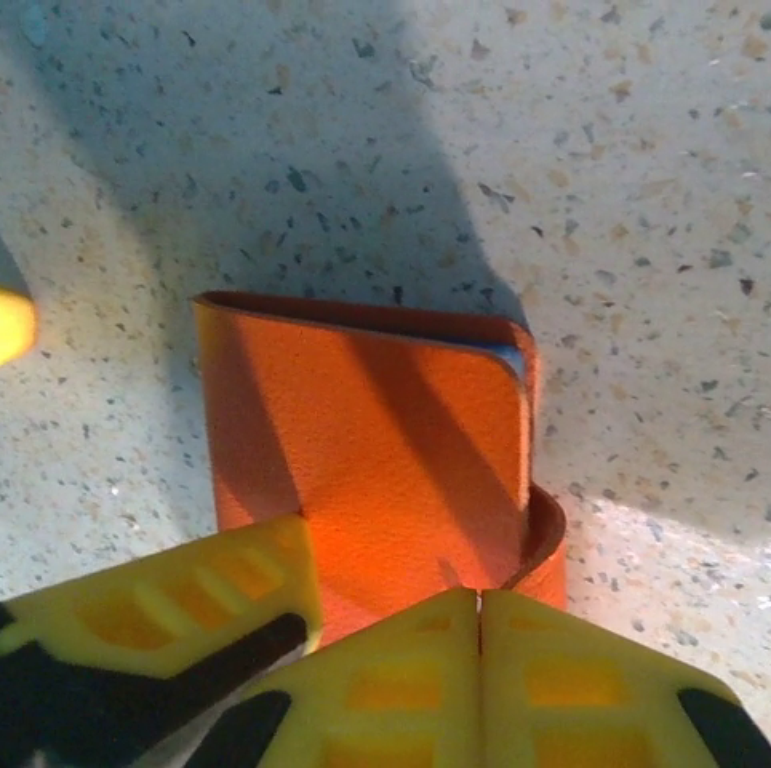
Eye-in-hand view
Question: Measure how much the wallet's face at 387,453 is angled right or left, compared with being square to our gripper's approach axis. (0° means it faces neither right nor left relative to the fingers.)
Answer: Left by 21 degrees

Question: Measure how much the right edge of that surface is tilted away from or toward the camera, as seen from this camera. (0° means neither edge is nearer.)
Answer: Toward by 30 degrees

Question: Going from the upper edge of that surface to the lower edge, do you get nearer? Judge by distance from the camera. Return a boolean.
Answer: False

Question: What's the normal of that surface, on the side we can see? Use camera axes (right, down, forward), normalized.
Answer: (-0.47, 0.29, -0.83)

